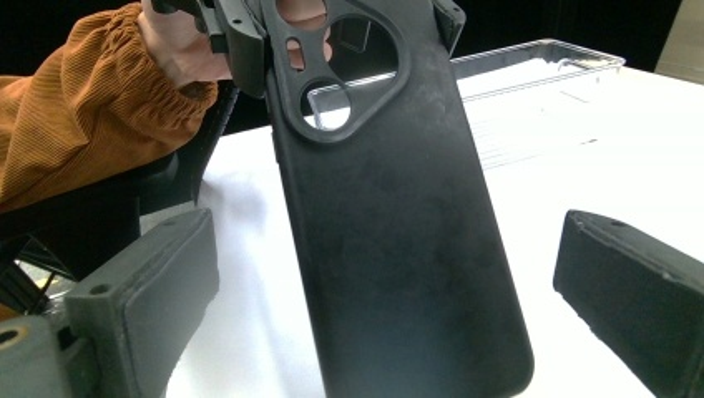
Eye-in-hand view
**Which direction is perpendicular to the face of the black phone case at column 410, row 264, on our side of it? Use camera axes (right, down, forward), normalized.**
x=0.22, y=-0.12, z=-0.97

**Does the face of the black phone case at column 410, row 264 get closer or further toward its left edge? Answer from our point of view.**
closer

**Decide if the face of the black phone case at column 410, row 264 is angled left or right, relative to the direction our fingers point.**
right

